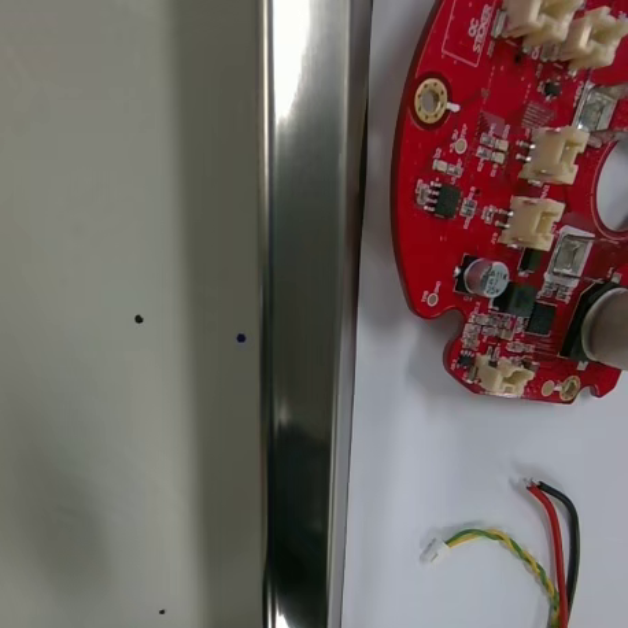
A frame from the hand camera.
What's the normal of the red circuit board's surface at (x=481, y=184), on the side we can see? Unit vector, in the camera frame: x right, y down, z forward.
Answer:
[0.39, 0.20, -0.90]
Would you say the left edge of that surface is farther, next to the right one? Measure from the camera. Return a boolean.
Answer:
False
